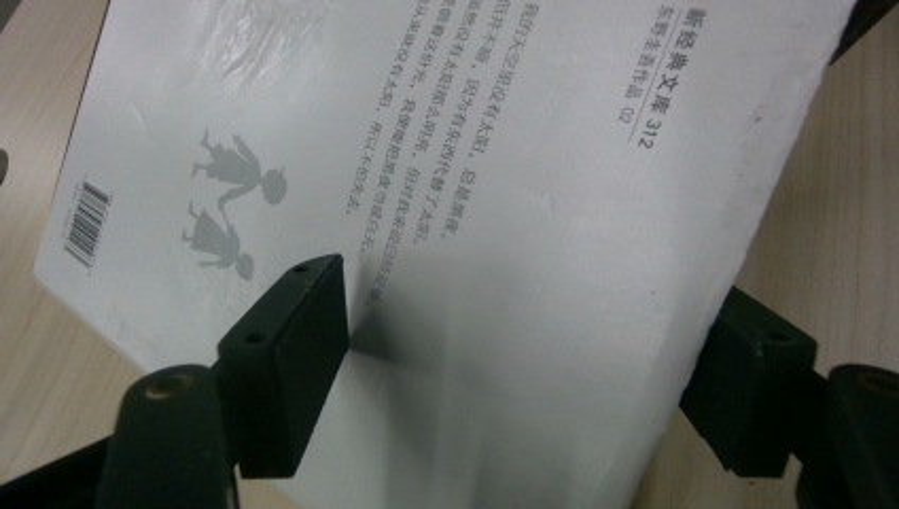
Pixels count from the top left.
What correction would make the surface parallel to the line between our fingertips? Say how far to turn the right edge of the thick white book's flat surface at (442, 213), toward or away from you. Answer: Turn it 25 degrees away from me.
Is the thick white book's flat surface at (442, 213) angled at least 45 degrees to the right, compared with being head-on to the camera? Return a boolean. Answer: False
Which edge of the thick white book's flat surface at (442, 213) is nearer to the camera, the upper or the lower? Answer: Lower.
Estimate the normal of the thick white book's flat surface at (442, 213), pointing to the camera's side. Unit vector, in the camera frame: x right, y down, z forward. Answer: [-0.42, -0.08, -0.90]
